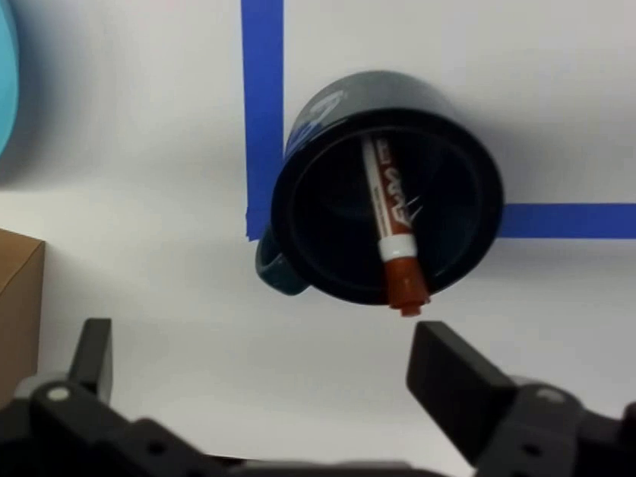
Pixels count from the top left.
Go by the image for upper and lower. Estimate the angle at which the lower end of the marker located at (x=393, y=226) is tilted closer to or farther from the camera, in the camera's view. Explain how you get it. Ends: lower (x=413, y=316); upper (x=374, y=137)
Axis, upper to lower (right, down, forward): x=0.16, y=0.94, z=-0.31
Result: 18 degrees closer
